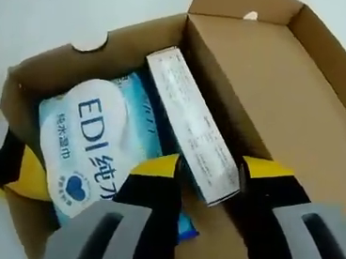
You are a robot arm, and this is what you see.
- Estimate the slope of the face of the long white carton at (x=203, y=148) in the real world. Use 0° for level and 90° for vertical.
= 6 degrees
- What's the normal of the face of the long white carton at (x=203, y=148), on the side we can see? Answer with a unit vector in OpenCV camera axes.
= (-0.04, -0.22, -0.97)
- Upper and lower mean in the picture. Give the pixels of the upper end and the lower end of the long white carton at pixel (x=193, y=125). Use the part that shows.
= (x=162, y=49) and (x=227, y=199)
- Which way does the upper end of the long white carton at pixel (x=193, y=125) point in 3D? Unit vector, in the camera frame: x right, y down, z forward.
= (-0.34, -0.91, 0.24)
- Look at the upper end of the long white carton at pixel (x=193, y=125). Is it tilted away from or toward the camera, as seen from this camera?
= Away
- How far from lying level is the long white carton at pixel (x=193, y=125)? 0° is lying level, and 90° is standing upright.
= 1 degree
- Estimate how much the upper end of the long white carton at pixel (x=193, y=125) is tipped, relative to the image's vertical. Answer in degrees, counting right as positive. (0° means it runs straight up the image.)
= -23
